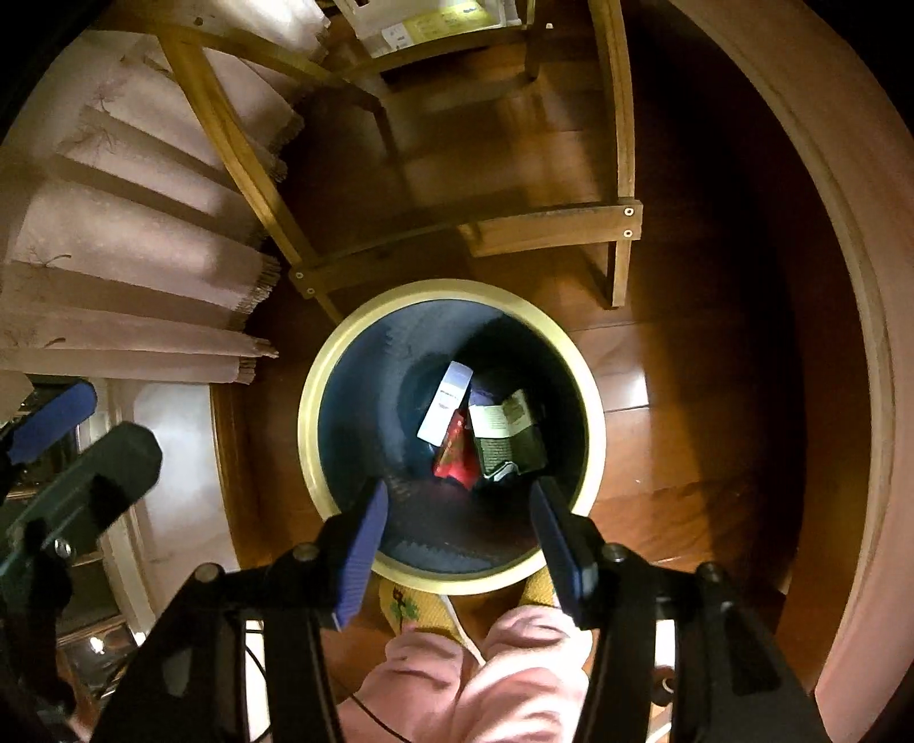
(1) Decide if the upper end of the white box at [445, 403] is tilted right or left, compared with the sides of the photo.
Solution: Right.
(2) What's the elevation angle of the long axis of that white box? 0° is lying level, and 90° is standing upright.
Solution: 2 degrees.
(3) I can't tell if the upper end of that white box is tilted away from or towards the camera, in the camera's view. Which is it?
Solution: Towards the camera.
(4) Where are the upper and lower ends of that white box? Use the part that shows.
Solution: [463, 364] and [427, 443]
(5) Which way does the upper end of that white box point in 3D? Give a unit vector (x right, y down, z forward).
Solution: [0.42, -0.91, -0.08]
